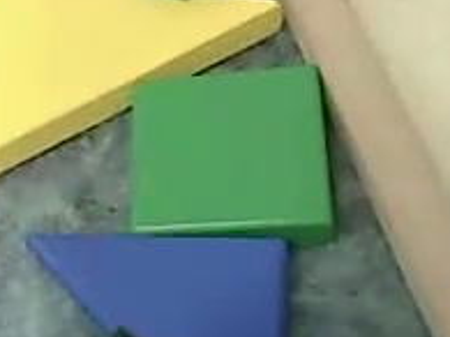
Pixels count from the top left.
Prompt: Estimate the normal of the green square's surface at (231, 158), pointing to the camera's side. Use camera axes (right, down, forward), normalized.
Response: [-0.09, -0.52, -0.85]

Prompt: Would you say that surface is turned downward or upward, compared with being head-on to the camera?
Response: Up.

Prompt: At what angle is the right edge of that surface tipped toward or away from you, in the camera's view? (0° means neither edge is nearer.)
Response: 6° toward.

